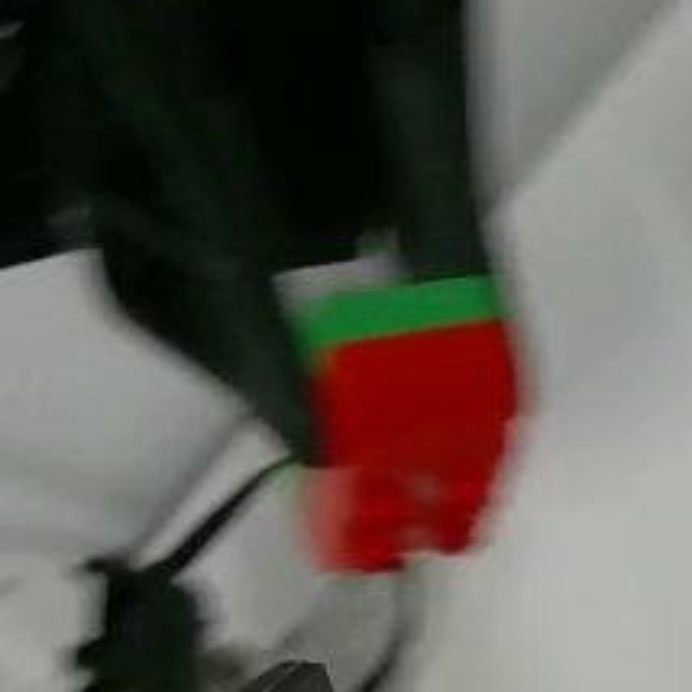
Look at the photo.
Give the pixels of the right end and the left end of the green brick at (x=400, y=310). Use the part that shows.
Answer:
(x=499, y=296) and (x=298, y=324)
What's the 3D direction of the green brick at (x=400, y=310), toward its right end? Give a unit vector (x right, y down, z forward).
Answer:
[0.96, -0.16, 0.23]
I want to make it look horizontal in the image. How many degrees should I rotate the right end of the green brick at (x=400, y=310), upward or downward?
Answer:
Turn it 8 degrees down
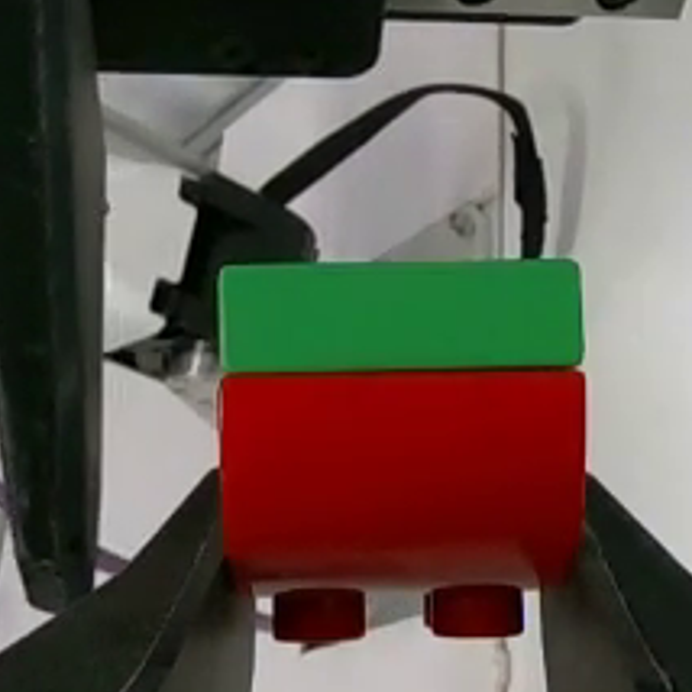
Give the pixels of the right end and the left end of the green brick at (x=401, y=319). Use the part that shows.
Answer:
(x=580, y=318) and (x=221, y=320)
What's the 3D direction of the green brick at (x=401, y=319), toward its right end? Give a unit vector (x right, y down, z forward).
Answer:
[1.00, 0.00, -0.09]
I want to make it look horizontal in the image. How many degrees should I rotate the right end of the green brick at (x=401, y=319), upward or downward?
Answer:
0 degrees
